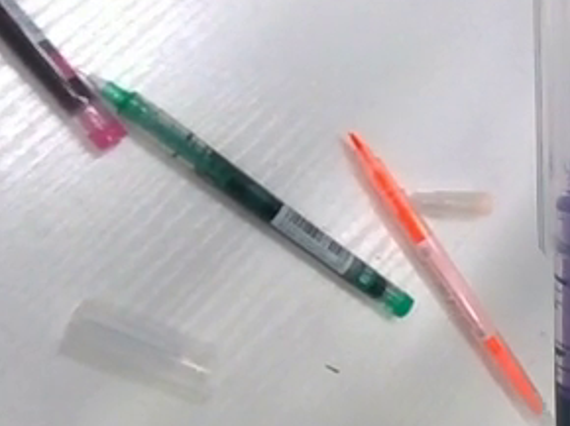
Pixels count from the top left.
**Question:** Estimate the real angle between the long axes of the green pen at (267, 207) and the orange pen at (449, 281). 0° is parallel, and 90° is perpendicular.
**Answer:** 17 degrees

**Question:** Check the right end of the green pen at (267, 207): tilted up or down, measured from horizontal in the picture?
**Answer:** Down

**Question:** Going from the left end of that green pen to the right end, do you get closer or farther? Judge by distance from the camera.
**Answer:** Farther

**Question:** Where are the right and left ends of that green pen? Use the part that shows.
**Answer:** (408, 311) and (94, 78)

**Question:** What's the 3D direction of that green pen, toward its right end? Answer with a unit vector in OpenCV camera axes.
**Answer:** (0.79, 0.60, 0.17)

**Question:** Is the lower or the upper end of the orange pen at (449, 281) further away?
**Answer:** Lower

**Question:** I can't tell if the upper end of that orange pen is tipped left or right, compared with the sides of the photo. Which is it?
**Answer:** Left

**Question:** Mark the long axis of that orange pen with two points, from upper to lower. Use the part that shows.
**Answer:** (350, 133) and (539, 415)

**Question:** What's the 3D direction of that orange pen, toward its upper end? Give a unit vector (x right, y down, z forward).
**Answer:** (-0.57, -0.81, -0.13)

